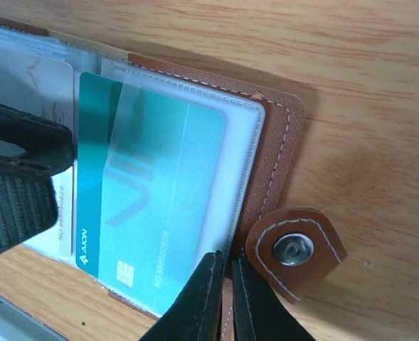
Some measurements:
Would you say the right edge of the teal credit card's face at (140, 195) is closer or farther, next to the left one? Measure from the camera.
closer
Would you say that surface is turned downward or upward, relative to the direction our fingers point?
up
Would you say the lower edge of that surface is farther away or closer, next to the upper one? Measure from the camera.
farther away
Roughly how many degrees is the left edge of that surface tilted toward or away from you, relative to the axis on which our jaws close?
20° away
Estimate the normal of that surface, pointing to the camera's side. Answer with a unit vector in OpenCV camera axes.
x=-0.40, y=0.25, z=-0.88
